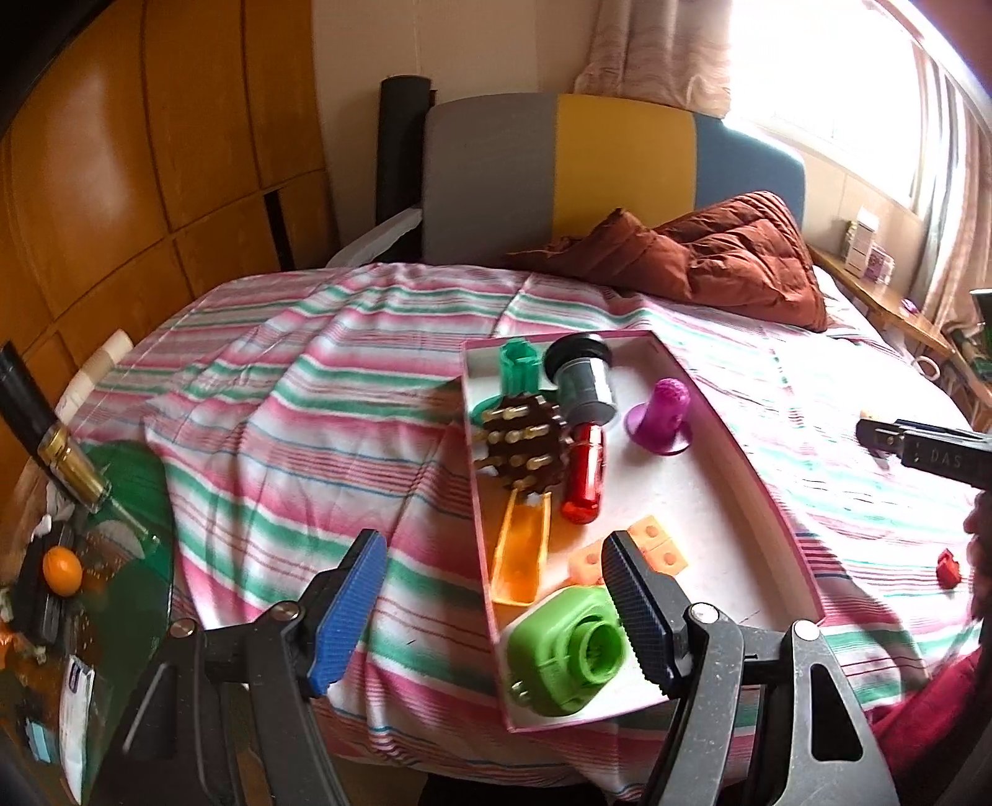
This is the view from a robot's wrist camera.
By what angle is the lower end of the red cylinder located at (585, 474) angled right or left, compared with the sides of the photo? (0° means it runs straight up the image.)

Left by 6°.

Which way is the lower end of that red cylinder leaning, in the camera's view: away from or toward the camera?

Toward.

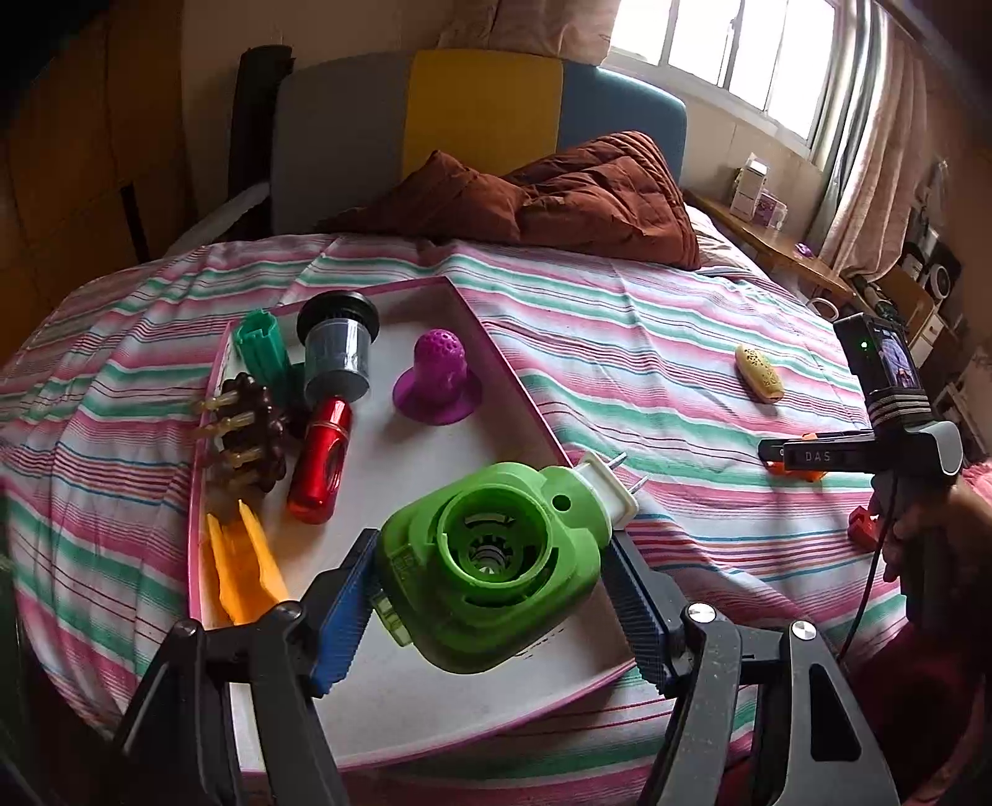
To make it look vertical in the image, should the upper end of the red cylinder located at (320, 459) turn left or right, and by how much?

Turn it left by 14°.

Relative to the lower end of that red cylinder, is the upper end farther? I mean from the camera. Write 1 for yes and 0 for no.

1

